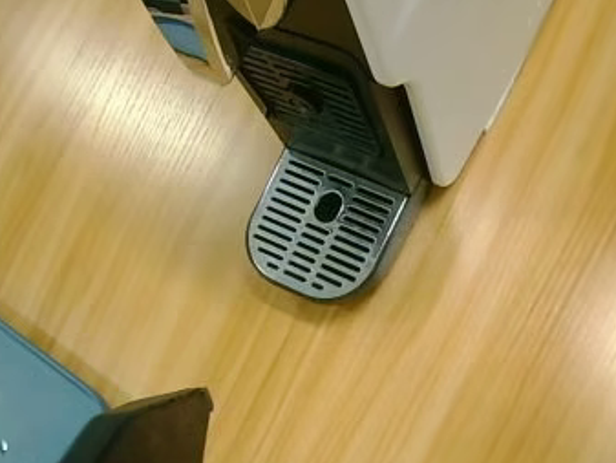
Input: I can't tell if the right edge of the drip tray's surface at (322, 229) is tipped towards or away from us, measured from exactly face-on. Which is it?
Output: Towards.
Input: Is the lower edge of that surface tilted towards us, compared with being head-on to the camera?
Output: Yes.
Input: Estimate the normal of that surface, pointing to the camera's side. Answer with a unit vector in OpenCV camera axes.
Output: (-0.34, -0.42, -0.84)
